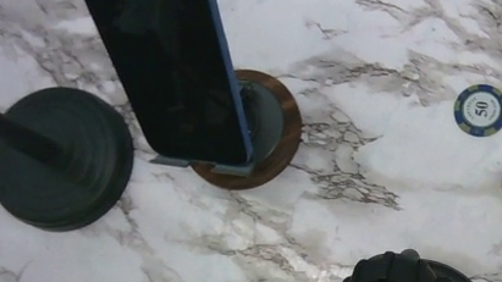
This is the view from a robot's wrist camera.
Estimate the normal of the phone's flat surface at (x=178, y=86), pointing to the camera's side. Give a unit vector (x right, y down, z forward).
x=-0.37, y=0.56, z=-0.74

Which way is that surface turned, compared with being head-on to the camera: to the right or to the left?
Left.

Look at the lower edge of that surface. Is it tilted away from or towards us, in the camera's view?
Away.

